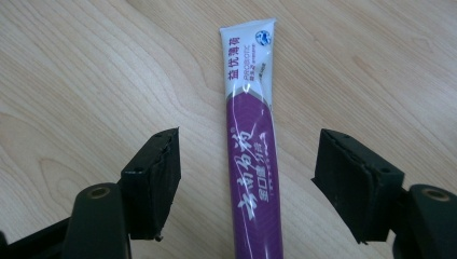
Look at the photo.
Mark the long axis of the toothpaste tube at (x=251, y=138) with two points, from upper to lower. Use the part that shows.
(x=241, y=22) and (x=260, y=258)
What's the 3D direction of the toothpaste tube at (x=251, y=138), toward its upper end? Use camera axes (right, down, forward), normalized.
(-0.05, -0.96, 0.29)
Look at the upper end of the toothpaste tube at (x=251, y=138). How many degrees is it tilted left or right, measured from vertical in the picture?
5° left
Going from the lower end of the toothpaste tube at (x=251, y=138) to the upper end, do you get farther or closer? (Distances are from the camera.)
farther
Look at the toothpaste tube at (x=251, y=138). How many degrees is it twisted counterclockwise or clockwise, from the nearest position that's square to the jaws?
4° counterclockwise
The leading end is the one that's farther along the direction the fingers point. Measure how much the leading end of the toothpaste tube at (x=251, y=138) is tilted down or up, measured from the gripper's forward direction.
55° up
